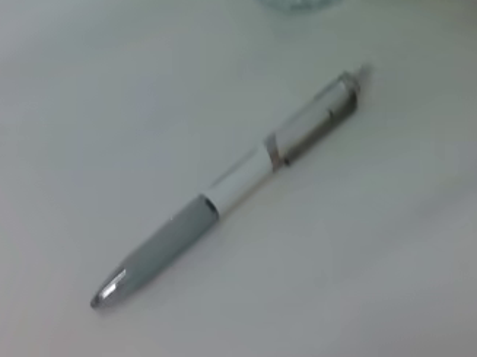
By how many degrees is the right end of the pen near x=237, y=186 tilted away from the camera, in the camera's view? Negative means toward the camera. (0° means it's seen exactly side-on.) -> 18
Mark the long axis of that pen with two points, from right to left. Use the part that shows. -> x=372, y=72 and x=93, y=307
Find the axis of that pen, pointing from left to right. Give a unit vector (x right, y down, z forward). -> x=0.74, y=-0.61, z=0.30
